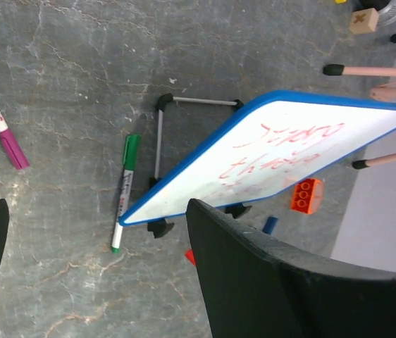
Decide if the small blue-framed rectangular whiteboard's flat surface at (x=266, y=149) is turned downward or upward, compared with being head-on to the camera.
Down
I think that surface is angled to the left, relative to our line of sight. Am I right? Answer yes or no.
No
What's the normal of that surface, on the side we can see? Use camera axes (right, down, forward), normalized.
(0.42, 0.85, -0.31)
